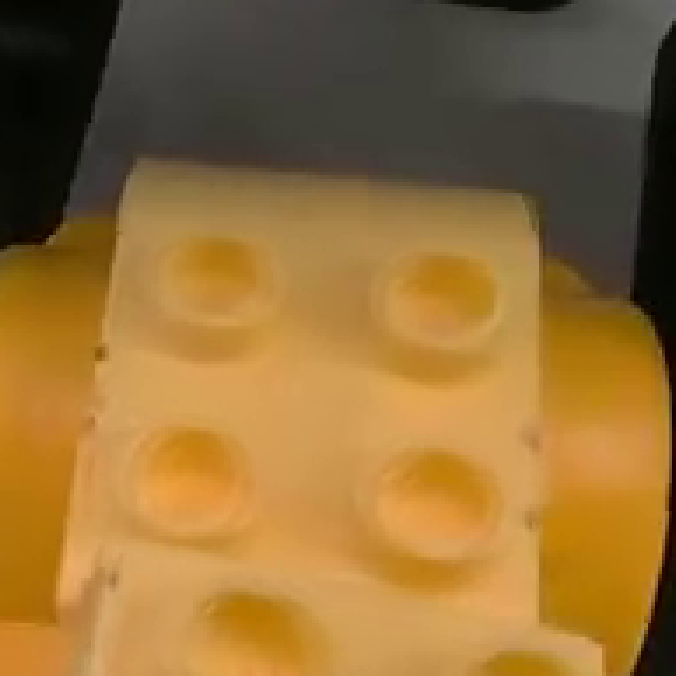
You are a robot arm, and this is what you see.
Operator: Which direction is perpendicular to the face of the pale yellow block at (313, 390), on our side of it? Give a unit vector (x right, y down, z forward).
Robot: x=0.14, y=-0.58, z=-0.80
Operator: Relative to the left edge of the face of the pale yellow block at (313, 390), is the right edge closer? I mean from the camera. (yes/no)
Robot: No.
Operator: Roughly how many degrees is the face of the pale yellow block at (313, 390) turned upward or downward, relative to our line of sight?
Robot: 34° upward.
